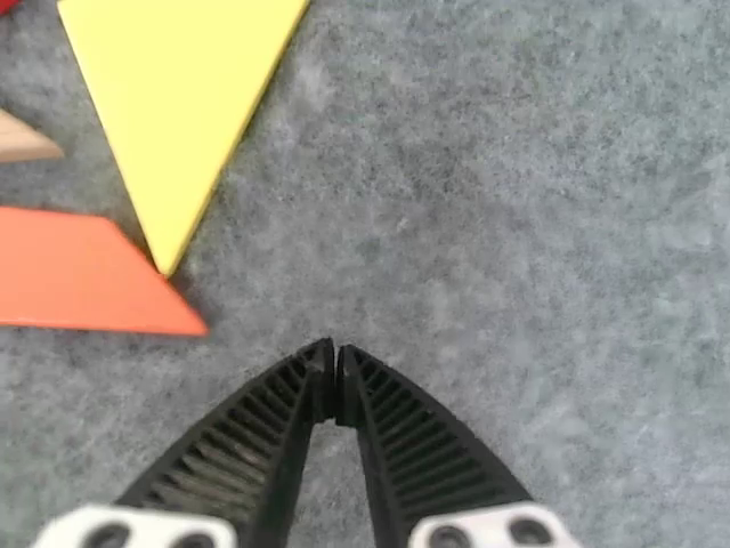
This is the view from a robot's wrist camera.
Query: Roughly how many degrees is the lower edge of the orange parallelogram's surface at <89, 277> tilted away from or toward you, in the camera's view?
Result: 4 degrees toward me
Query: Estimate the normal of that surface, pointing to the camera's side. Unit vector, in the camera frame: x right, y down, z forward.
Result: [0.31, -0.07, -0.95]
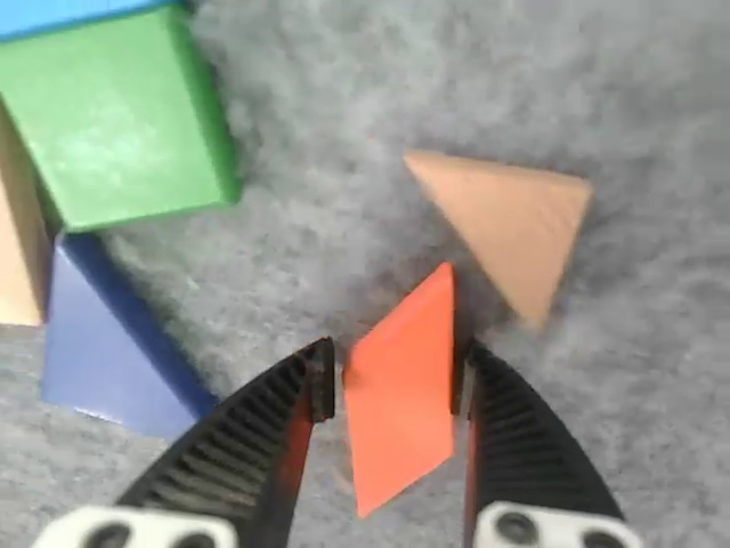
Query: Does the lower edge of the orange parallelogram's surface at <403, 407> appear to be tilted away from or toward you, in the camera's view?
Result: away from me
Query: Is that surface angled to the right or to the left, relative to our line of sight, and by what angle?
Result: 3 degrees to the left
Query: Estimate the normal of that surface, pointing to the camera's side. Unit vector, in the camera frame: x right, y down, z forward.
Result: [-0.09, 0.45, -0.89]
